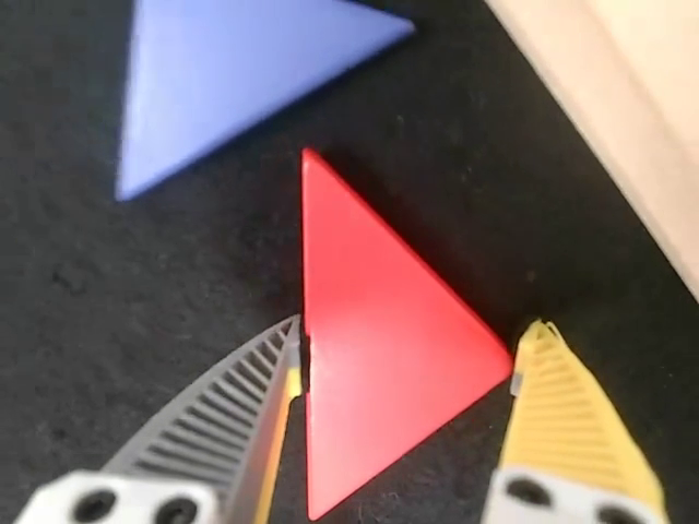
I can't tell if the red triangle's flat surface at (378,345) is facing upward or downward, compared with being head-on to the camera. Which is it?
downward
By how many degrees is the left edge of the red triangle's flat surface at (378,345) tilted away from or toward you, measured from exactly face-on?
0°
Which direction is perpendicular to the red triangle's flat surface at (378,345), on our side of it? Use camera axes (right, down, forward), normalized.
(-0.04, 0.33, -0.94)
